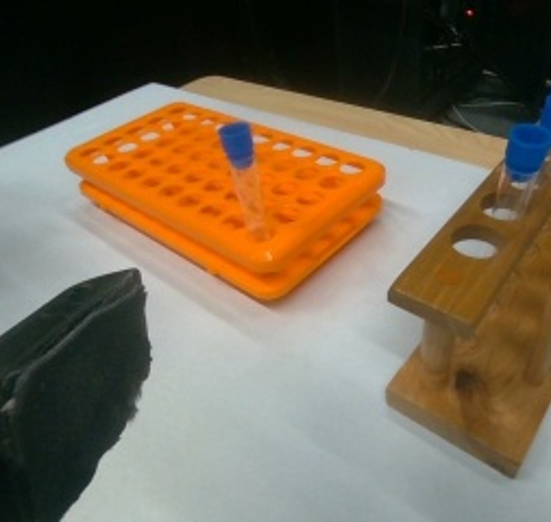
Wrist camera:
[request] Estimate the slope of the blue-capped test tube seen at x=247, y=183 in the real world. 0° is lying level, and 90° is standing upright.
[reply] 86°
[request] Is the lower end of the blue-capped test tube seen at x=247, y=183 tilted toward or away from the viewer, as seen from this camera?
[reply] away
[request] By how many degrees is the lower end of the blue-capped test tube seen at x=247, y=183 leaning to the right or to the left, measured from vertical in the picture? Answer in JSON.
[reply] {"direction": "right", "degrees": 13}
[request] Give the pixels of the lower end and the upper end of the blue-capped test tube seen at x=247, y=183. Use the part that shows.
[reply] x=260, y=241 and x=233, y=122
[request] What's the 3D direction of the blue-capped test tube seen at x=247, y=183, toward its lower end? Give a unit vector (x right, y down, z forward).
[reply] [0.15, 0.71, 0.69]
